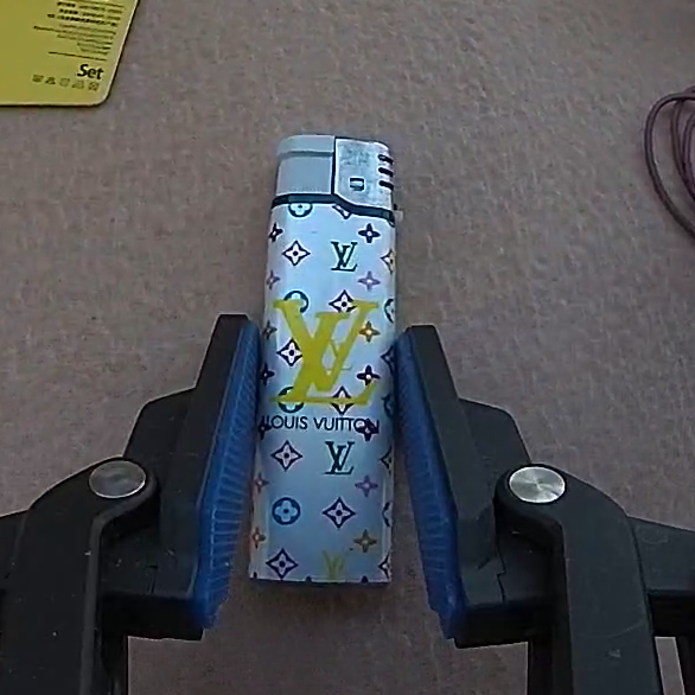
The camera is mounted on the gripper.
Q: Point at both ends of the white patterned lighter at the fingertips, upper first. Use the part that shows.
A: (333, 135) and (320, 583)
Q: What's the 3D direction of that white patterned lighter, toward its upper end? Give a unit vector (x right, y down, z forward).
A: x=0.02, y=-0.97, z=0.25
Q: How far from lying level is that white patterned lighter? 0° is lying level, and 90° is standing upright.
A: 1°.
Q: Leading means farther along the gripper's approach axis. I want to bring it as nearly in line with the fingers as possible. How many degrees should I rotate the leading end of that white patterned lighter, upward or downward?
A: Turn it down by 45°.
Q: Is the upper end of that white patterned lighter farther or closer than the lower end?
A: Farther.
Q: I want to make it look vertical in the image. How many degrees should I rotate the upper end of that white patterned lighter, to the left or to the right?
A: Turn it left by 2°.
